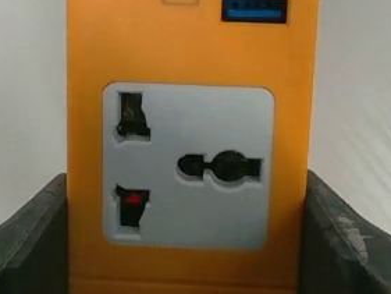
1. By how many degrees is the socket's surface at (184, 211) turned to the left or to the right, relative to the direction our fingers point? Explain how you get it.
Normal (right, down, forward): (-0.05, 0.24, -0.97)
Fingers: (-0.01, -0.81, 0.59)
Result: To the left by 4°.
